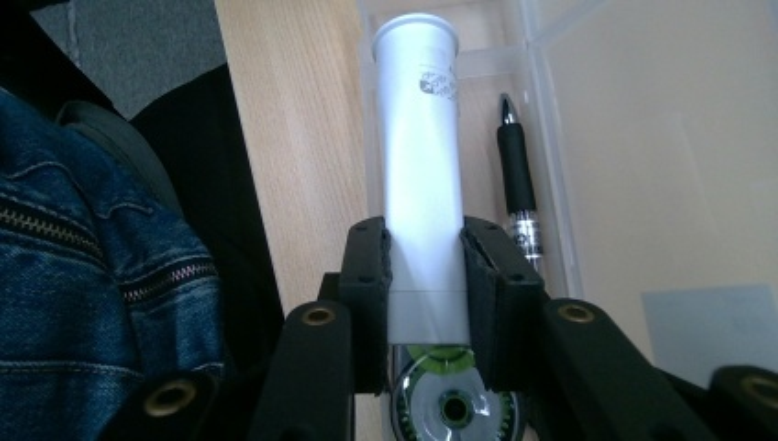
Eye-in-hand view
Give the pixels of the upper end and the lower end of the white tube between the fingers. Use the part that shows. <410, 14> and <432, 345>
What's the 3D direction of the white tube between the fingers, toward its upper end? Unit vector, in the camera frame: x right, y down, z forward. x=-0.05, y=-0.98, z=0.19
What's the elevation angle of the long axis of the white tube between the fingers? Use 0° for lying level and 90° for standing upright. 1°
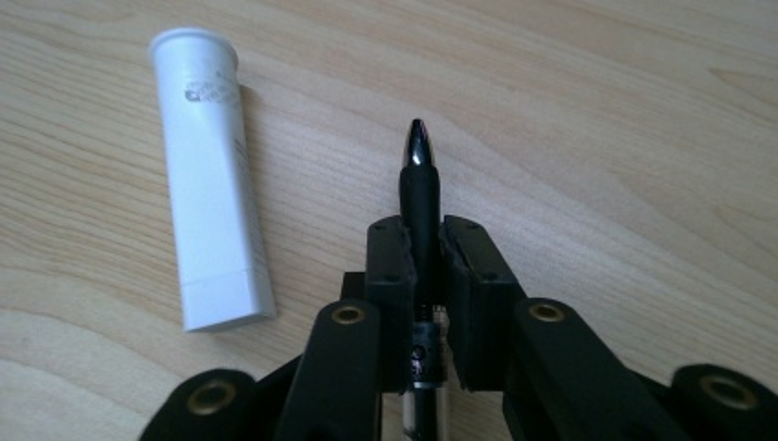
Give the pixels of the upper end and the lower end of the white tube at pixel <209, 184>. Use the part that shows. <188, 28> and <229, 326>
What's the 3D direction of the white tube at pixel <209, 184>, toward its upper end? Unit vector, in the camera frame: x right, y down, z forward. x=-0.24, y=-0.94, z=0.25
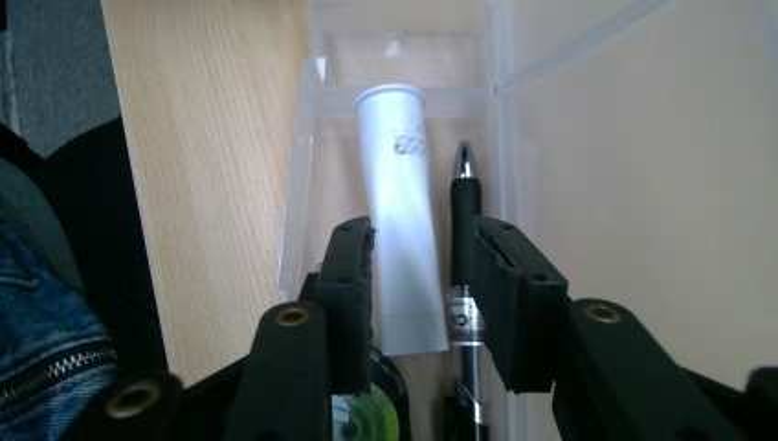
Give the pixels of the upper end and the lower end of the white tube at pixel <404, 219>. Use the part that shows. <389, 85> and <419, 352>
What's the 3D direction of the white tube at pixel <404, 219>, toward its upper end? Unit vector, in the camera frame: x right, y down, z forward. x=-0.11, y=-0.99, z=0.10
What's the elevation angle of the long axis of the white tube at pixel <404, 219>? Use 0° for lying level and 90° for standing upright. 9°
